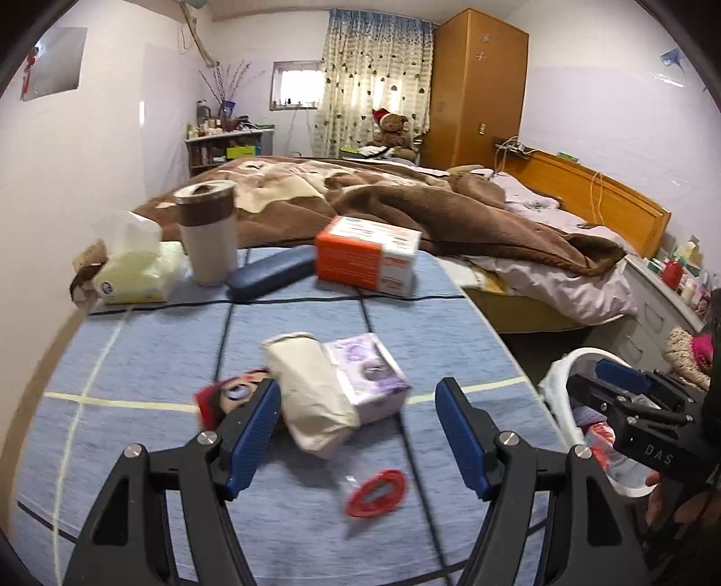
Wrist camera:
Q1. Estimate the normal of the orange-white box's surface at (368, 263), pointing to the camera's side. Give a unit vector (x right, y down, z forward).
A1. (-0.24, 0.54, -0.81)

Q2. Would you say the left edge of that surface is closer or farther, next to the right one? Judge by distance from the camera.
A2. farther

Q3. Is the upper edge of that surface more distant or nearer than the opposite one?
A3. nearer

